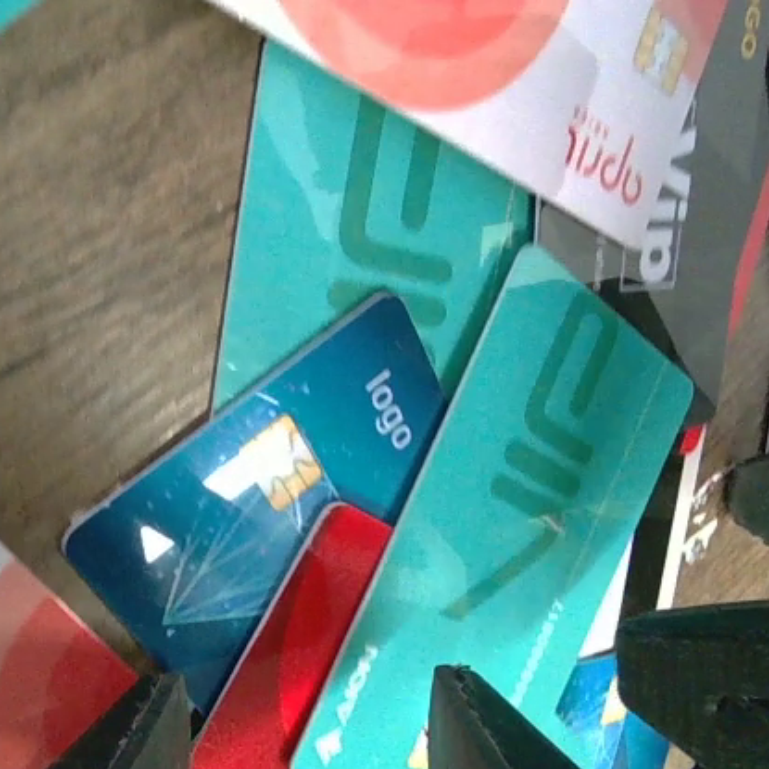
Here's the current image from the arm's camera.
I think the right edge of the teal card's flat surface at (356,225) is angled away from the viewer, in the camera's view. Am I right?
yep
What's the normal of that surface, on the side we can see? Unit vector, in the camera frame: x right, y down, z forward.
(0.59, 0.17, -0.79)
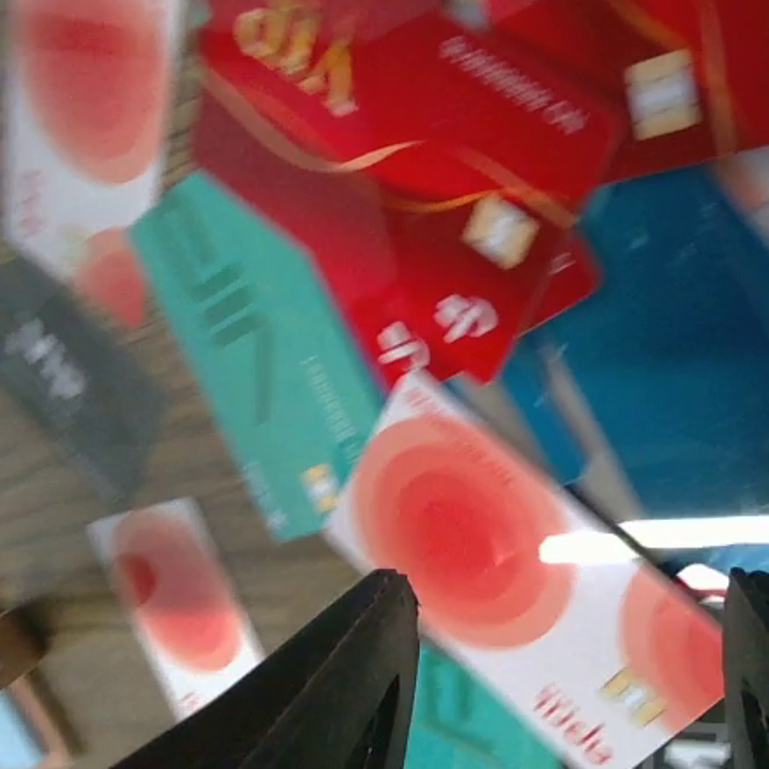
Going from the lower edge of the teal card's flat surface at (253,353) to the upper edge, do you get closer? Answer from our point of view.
yep
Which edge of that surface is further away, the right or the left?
the left edge
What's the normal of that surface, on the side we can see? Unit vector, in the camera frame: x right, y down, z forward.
(-0.63, 0.30, -0.72)
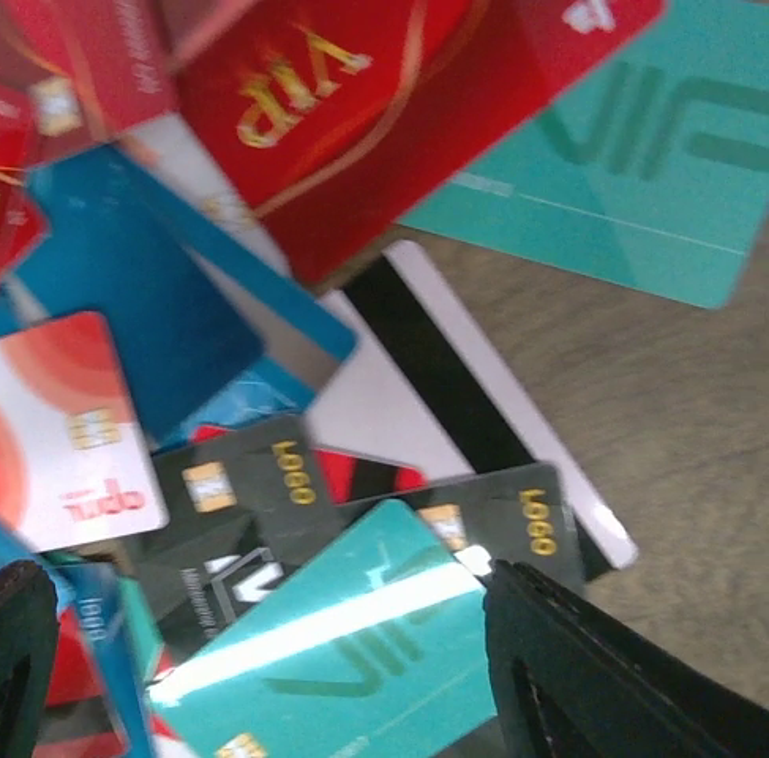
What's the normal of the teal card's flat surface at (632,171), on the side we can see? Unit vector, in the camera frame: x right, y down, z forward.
(0.01, 0.16, -0.99)
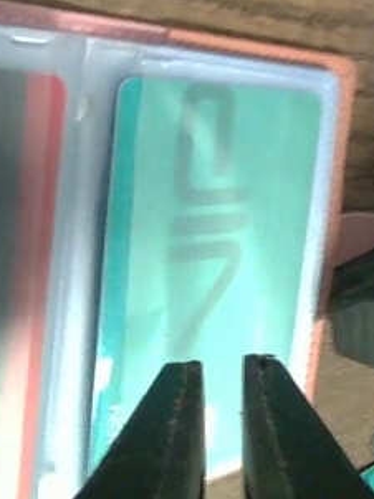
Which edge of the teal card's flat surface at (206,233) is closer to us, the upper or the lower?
the upper edge
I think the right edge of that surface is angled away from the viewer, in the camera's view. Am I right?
yep
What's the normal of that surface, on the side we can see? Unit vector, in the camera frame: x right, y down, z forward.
(0.58, 0.25, -0.77)
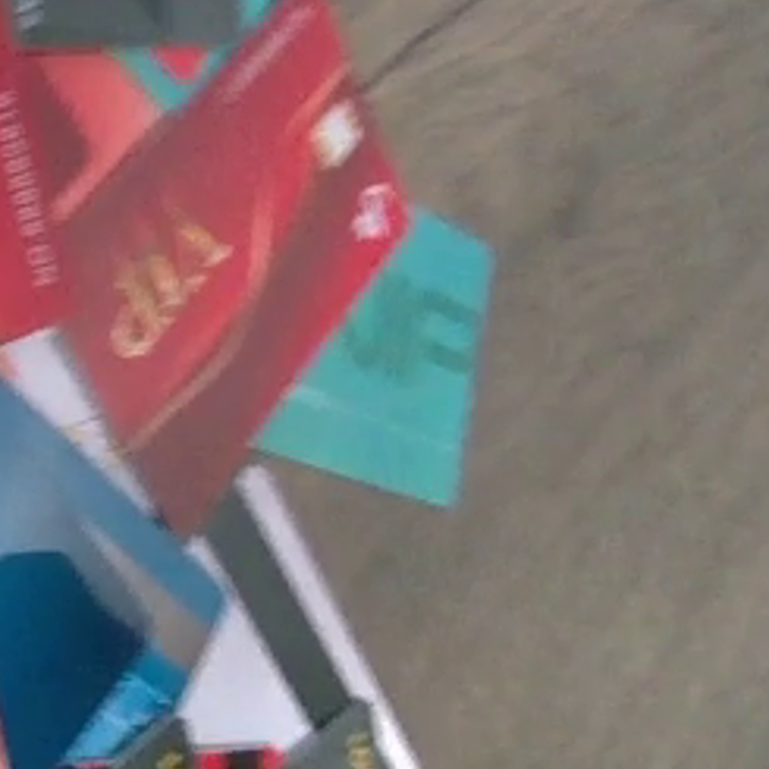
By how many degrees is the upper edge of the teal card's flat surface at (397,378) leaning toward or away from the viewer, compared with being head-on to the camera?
toward the viewer by 4 degrees
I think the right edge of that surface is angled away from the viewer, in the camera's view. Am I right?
yep
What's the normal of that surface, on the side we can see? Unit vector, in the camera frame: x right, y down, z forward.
(0.85, 0.04, -0.52)
